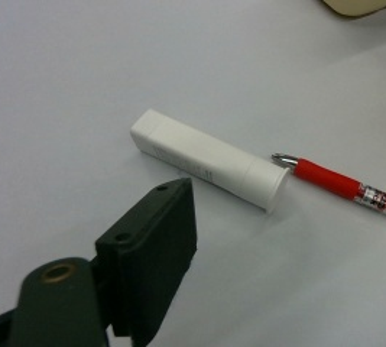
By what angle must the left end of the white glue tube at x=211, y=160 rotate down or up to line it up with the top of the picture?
turn it 25 degrees down
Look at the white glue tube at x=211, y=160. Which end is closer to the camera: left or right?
right
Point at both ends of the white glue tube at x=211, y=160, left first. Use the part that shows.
x=134, y=123 and x=280, y=192
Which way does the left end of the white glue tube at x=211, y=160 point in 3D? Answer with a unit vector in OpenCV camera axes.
x=-0.82, y=-0.42, z=0.39
